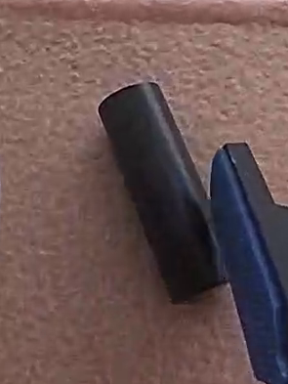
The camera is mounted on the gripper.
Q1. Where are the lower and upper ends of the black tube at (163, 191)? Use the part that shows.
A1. (202, 295) and (125, 87)

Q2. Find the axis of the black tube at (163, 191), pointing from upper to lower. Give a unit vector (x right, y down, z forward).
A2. [0.33, 0.93, -0.18]

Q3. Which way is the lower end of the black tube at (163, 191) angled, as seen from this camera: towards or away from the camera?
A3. towards the camera

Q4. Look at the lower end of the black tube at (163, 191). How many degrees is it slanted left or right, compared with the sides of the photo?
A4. right by 20 degrees

